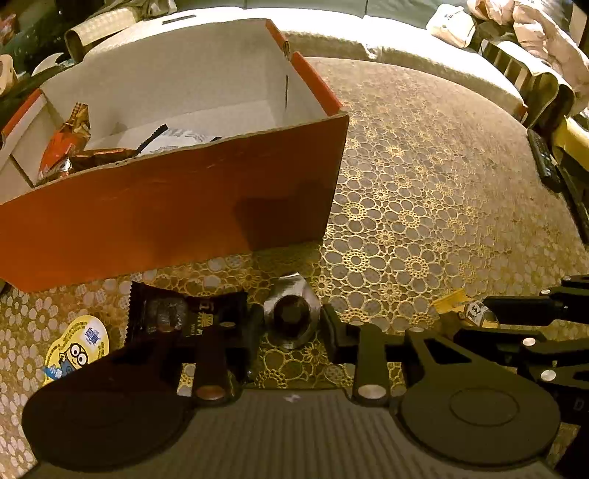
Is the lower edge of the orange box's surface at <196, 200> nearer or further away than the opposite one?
further away
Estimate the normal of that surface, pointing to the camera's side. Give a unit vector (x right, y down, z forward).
(0.24, 0.87, -0.43)
